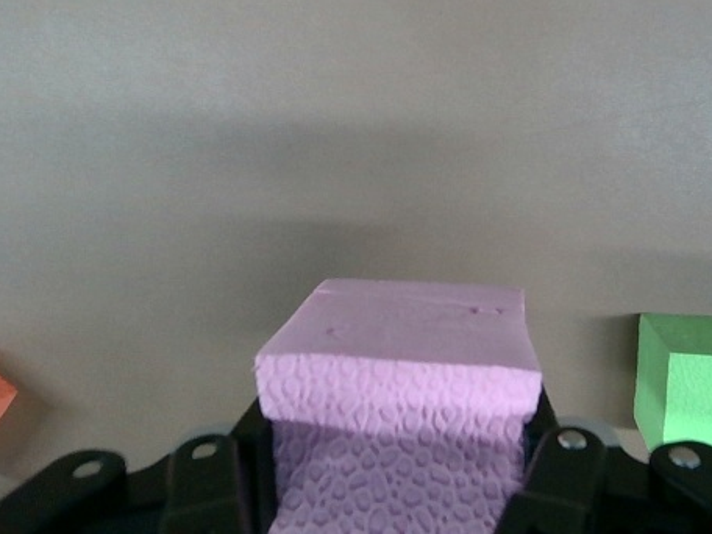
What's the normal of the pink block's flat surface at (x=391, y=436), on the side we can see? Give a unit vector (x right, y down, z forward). [-0.21, 0.13, -0.97]
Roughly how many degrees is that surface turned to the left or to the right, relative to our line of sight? left by 9°
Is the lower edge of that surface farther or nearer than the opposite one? farther
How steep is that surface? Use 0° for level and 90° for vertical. 6°
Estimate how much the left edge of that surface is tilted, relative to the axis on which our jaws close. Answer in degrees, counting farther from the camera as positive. 4
